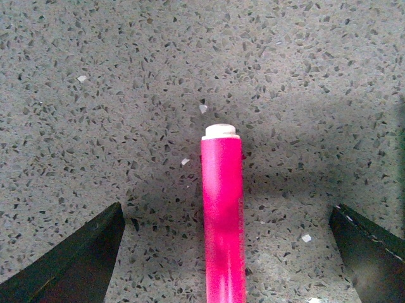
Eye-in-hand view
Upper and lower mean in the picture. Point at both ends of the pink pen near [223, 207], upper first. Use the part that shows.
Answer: [221, 124] and [225, 302]
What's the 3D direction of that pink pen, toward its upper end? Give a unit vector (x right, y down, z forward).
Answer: (-0.02, -1.00, 0.02)
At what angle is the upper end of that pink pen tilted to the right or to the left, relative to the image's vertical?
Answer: To the left by 1°
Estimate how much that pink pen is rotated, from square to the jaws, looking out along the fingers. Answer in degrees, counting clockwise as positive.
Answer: -3
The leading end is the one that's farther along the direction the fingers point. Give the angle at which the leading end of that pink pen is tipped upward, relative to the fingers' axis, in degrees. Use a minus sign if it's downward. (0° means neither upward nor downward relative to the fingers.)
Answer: 60
